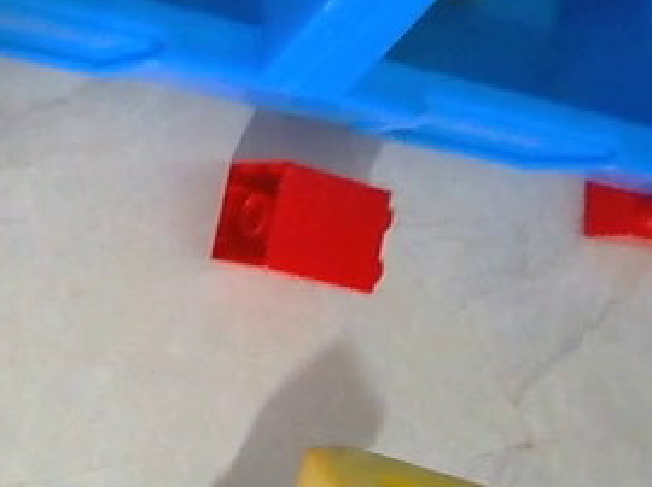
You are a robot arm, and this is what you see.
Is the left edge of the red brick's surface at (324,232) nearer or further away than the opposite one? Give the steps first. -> Normal (right, down, forward): [0.57, 0.07, -0.82]
Result: nearer
